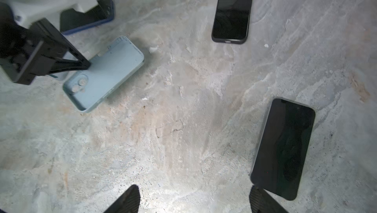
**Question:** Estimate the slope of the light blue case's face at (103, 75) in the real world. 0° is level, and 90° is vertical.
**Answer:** 7 deg

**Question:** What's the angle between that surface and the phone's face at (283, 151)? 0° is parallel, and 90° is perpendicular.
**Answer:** 9 deg

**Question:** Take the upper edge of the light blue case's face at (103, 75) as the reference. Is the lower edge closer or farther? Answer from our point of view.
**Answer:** Closer

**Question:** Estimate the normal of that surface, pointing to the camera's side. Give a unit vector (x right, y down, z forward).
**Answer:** [-0.04, -0.28, -0.96]

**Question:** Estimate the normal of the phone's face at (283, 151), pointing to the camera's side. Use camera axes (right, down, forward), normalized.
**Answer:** [-0.20, -0.29, -0.94]

